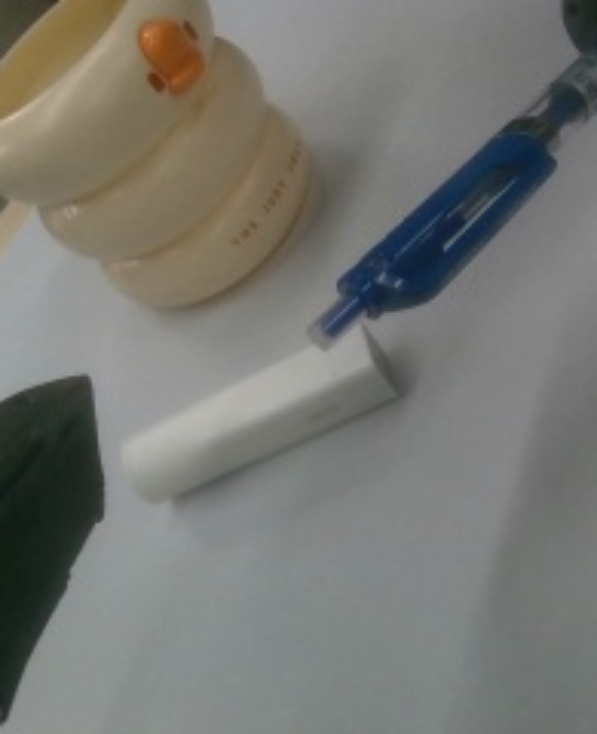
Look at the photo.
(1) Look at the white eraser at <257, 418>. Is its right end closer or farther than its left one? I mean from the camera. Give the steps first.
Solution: Ends: right <384, 360>; left <126, 478>
Axis, left to right (right, down, forward): (0.86, -0.41, -0.29)
Result: closer
